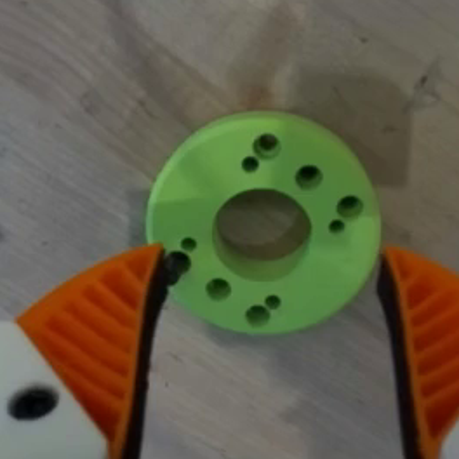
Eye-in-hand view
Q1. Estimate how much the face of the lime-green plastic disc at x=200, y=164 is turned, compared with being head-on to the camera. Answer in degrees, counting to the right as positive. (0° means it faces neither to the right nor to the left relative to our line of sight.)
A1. -7

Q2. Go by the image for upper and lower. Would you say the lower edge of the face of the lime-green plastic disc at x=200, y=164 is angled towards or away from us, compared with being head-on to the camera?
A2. away from us

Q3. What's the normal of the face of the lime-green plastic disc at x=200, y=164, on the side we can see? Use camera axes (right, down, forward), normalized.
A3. [-0.07, 0.41, -0.91]

